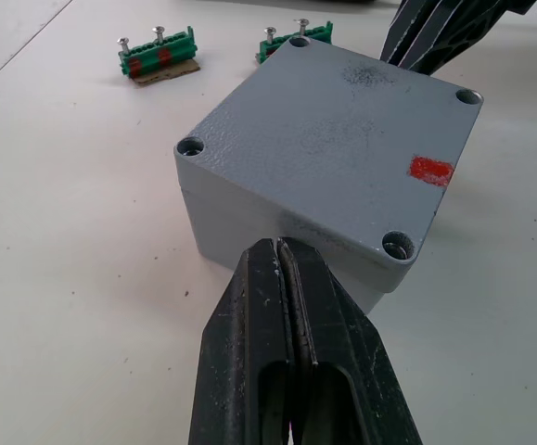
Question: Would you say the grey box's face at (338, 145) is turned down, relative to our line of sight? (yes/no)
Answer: No

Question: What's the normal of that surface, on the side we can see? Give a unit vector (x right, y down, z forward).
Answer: (0.07, -0.57, -0.82)

